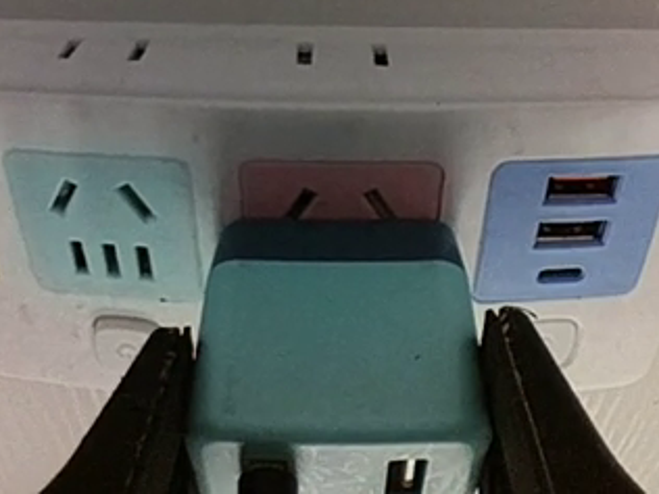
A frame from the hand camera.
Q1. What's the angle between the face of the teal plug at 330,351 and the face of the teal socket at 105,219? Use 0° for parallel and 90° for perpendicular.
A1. 82 deg

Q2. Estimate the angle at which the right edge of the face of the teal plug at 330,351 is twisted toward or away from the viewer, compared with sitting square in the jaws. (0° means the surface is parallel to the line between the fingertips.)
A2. 2 deg away

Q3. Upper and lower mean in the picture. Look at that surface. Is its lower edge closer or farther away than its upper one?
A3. closer

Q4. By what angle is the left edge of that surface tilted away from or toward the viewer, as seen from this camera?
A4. 1 deg toward

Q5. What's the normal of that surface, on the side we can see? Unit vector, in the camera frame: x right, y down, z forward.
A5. x=0.01, y=-0.67, z=-0.74

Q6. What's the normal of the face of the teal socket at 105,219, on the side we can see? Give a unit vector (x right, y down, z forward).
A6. x=0.02, y=0.64, z=-0.77

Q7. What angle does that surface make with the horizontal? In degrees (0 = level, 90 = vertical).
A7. 2 deg

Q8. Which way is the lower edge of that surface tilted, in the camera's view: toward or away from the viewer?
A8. away

